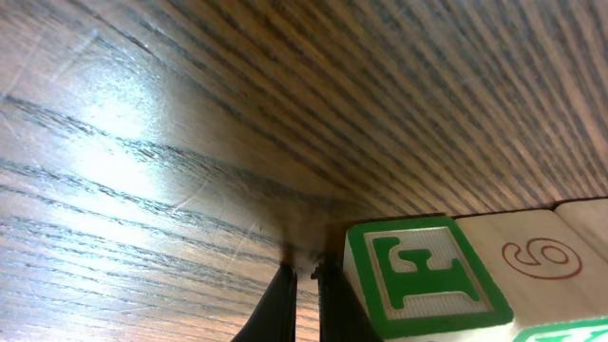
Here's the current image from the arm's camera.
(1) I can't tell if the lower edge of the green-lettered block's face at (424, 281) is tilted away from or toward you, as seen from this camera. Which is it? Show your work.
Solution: Normal (right, down, forward): [-0.07, -0.71, -0.70]
Result: Toward
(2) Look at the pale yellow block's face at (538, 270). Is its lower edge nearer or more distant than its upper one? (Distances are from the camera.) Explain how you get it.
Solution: Normal (right, down, forward): [-0.03, -0.75, -0.66]
Result: Nearer
